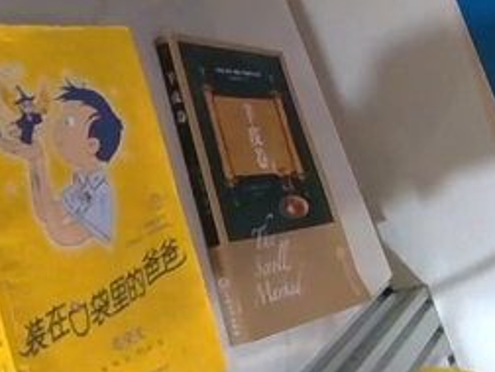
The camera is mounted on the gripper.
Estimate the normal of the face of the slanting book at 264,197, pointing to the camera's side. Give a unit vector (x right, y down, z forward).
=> [0.78, -0.28, -0.57]
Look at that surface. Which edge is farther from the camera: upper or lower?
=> the upper edge
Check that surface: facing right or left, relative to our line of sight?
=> right
